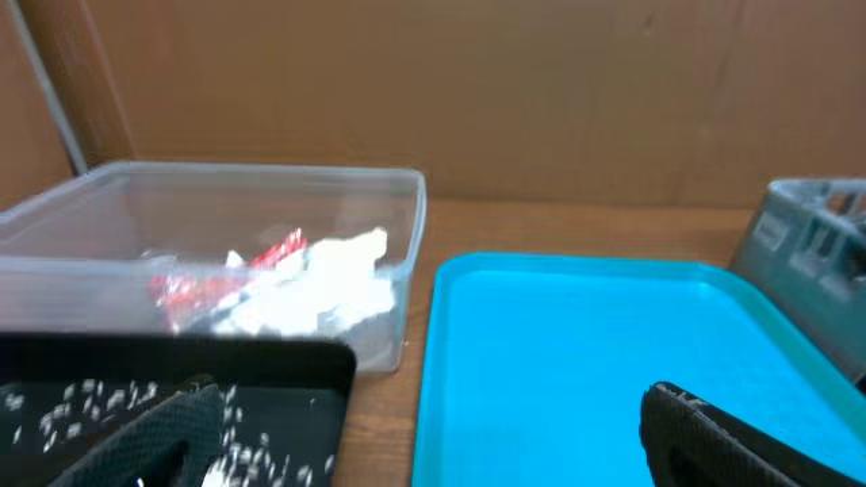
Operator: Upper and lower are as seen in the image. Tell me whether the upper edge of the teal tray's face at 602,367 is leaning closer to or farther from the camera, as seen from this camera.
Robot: Farther from the camera.
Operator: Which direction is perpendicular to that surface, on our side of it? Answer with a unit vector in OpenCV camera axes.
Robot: (0.02, -0.87, -0.49)
